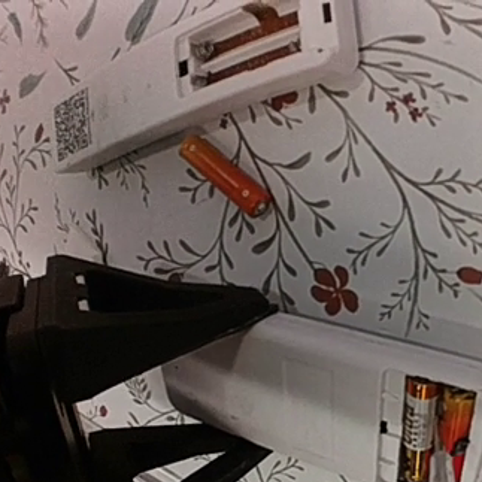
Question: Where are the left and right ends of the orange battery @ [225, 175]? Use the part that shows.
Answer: [184, 140] and [266, 210]

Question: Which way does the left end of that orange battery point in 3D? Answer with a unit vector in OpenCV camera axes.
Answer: x=-0.67, y=-0.60, z=0.44

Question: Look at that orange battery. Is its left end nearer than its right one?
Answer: no

